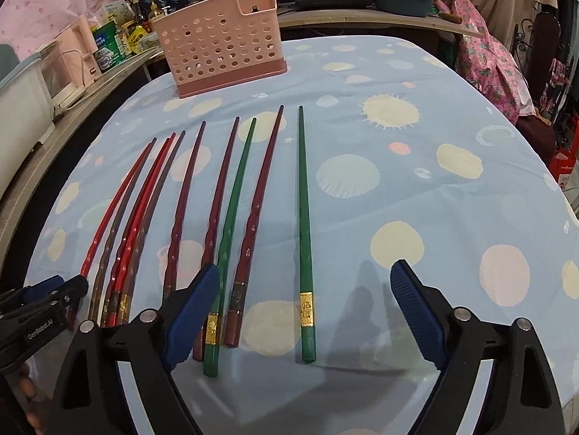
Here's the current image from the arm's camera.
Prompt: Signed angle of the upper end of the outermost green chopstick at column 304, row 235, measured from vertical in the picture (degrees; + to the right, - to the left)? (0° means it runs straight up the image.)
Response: -2

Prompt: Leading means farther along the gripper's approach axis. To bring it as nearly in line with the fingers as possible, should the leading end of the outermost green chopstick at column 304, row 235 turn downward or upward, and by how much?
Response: turn it 36 degrees down

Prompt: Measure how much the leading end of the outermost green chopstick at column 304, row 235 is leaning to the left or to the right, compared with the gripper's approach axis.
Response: 2 degrees left

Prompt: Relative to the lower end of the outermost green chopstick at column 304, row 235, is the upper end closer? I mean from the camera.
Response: no

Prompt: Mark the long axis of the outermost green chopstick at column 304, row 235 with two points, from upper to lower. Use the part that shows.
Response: column 300, row 106 and column 309, row 363

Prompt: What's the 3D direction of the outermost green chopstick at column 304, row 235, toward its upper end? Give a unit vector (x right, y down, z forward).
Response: [0.01, -0.81, 0.58]

